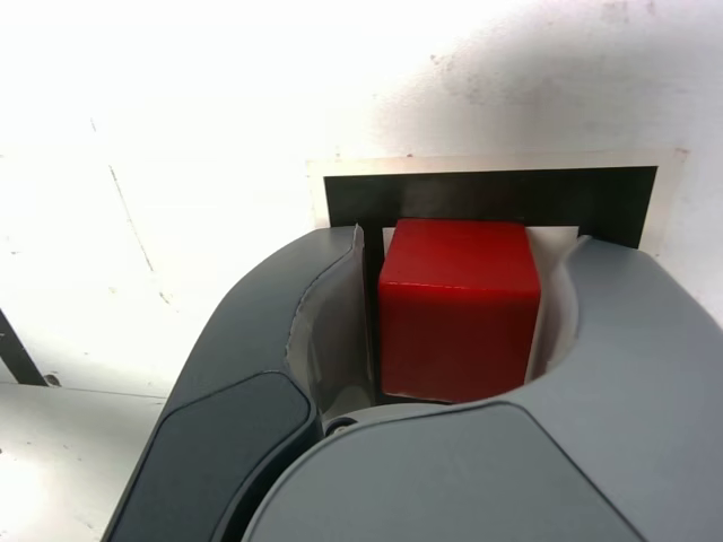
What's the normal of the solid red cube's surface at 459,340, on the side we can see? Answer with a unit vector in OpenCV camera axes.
(-0.23, 0.46, -0.86)
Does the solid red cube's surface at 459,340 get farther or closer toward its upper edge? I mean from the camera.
Closer.
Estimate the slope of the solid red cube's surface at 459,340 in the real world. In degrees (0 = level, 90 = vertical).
3°.
